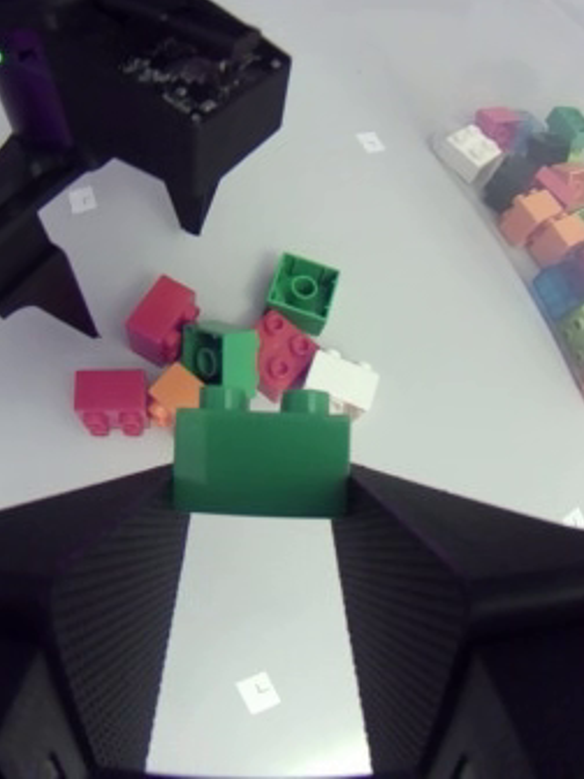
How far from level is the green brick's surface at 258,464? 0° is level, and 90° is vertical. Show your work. Normal (right, down, forward): x=0.05, y=-0.02, z=-1.00
Up: x=0.18, y=-0.32, z=-0.93
Result: 19 degrees.
